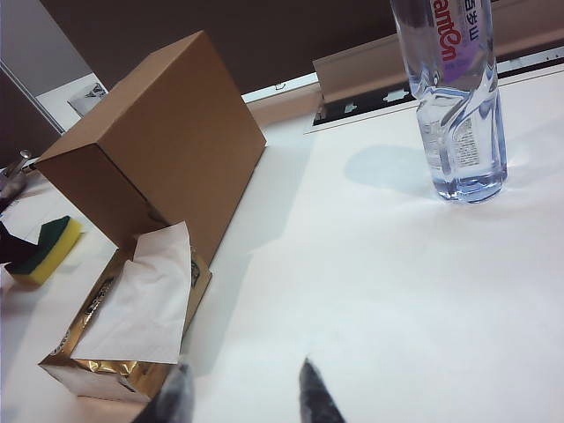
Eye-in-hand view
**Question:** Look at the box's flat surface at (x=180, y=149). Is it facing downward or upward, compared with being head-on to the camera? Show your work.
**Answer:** Normal (right, down, forward): x=0.87, y=-0.13, z=-0.47
Result: Up

